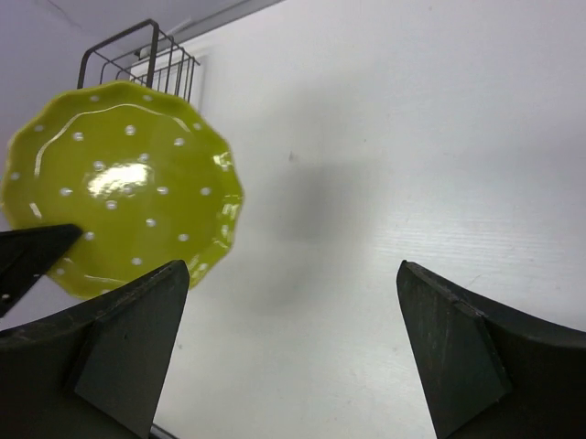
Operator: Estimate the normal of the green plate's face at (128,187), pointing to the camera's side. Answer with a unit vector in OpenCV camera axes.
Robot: [0.22, 0.19, -0.96]
